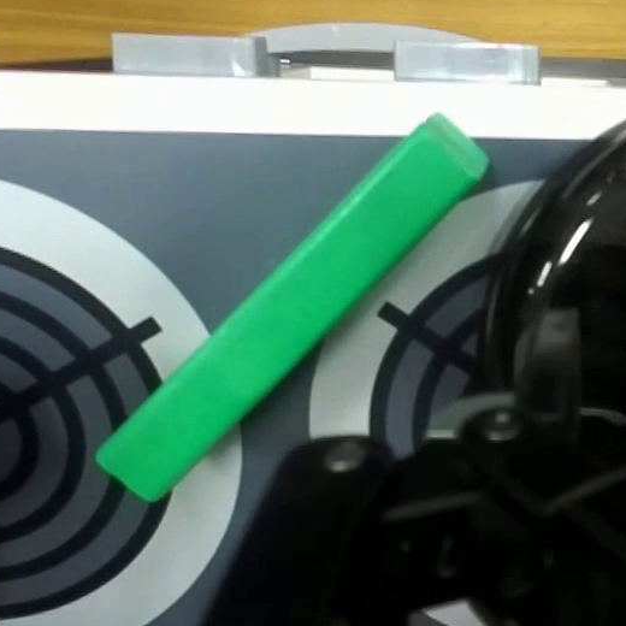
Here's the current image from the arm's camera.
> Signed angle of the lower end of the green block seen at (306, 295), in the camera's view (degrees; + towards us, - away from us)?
-21
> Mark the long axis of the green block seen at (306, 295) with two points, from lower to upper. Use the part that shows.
(123, 485) and (463, 132)
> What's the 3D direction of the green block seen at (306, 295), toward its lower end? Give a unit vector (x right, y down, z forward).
x=-0.63, y=0.70, z=0.34
